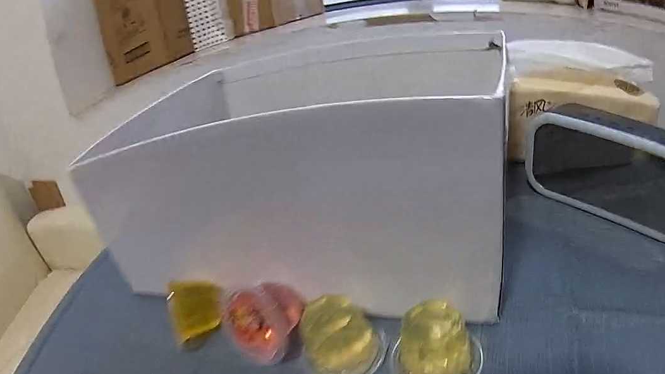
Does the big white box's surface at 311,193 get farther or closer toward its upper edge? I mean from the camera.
Closer.
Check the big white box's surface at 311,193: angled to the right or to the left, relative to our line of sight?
To the left.
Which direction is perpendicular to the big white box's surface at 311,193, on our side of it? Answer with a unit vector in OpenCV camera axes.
(-0.34, 0.51, -0.79)
